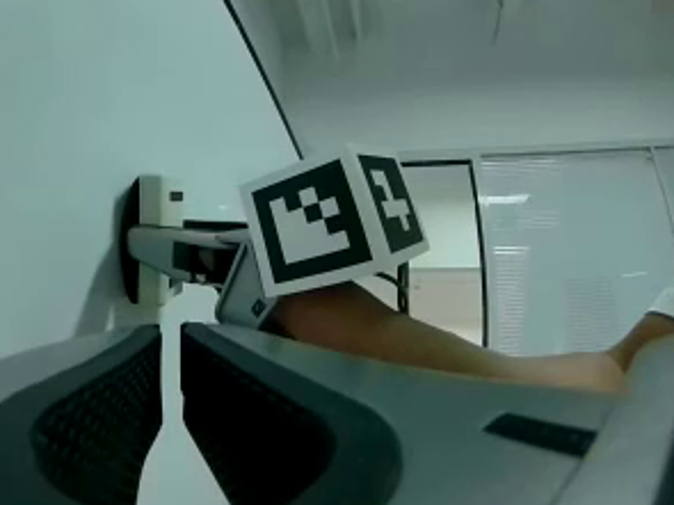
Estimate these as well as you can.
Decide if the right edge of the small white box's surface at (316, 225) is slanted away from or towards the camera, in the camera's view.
Towards.
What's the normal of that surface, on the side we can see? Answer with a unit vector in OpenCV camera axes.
x=-0.15, y=0.02, z=-0.99
